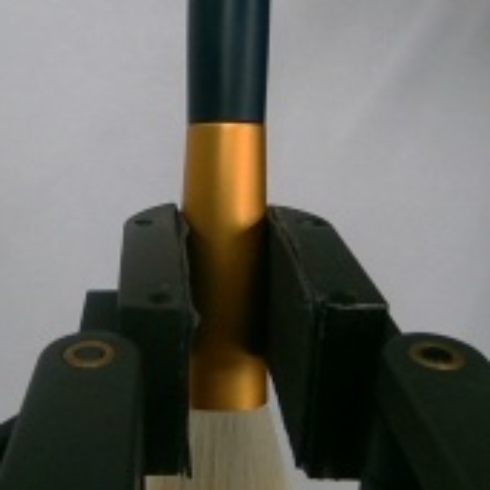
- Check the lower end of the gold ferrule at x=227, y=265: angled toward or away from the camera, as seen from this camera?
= Away from the camera
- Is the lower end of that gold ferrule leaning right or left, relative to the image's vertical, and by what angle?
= 1 degree right
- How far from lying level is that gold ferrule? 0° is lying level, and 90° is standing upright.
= 23 degrees
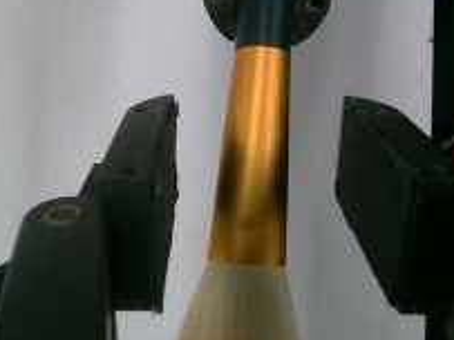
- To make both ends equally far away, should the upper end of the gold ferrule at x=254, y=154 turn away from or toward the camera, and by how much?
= Turn it 5 degrees toward the camera
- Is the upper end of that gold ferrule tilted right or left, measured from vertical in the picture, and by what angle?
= 5 degrees right
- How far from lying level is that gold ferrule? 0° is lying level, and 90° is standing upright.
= 9 degrees
